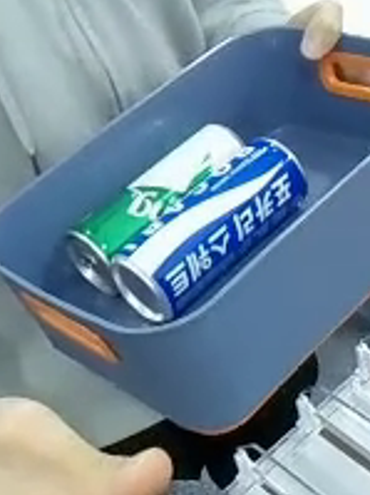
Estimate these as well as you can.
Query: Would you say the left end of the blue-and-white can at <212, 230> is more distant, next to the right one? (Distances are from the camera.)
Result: No.
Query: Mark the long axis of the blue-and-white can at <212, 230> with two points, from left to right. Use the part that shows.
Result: <130, 304> and <295, 157>
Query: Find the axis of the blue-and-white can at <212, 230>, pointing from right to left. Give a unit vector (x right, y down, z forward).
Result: (-0.68, 0.62, -0.39)
